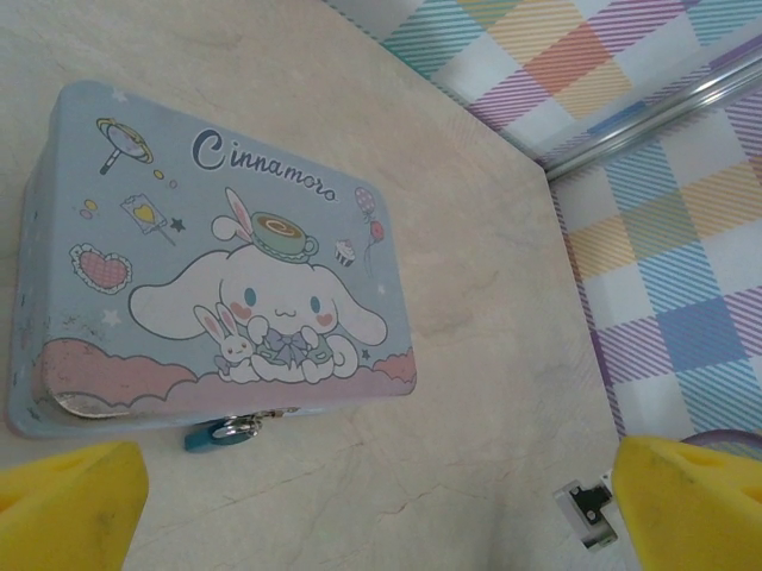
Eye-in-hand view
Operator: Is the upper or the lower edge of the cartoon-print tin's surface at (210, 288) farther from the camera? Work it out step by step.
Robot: Normal (right, down, forward): (0.71, -0.32, -0.63)
Result: upper
